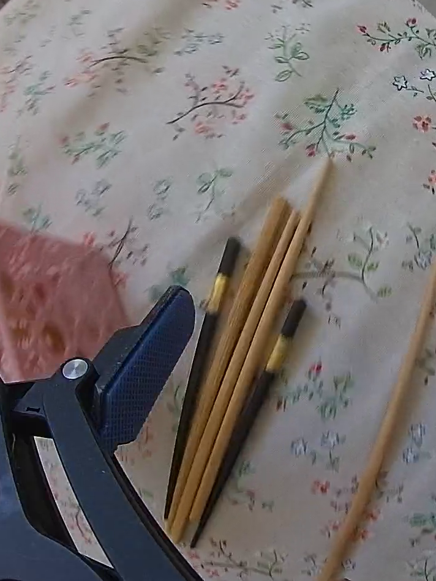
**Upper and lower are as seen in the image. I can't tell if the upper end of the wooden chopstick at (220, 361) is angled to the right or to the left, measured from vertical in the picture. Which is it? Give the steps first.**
Ends: upper (284, 198); lower (168, 521)
Result: Right.

